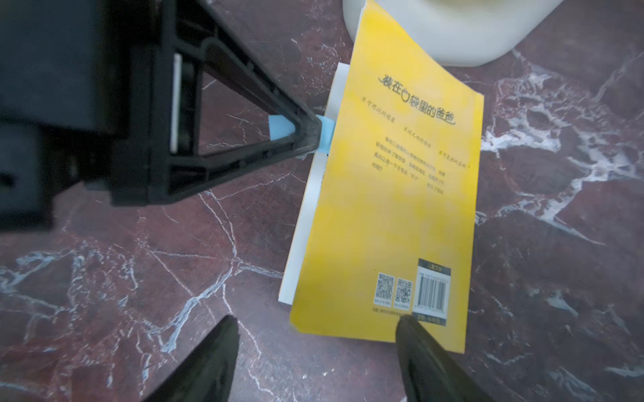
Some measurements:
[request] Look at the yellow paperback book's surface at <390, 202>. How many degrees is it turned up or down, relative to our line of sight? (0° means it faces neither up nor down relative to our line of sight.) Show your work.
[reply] Normal (right, down, forward): (0.46, -0.08, -0.88)
Result: up by 6 deg
